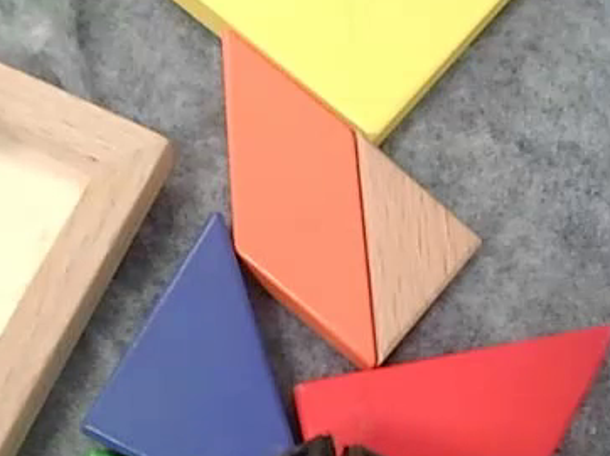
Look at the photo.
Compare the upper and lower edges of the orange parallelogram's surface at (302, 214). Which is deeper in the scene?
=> upper
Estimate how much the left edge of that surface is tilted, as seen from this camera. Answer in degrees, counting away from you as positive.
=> -6
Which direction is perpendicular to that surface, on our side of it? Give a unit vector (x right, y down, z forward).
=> (0.10, -0.35, -0.93)
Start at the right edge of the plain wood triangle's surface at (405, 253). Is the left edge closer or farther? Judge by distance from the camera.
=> closer
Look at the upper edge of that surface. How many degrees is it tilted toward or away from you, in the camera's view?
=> away by 20°
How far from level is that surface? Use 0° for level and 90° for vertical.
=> 2°
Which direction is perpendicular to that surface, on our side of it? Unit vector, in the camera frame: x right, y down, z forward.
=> (0.13, -0.35, -0.93)
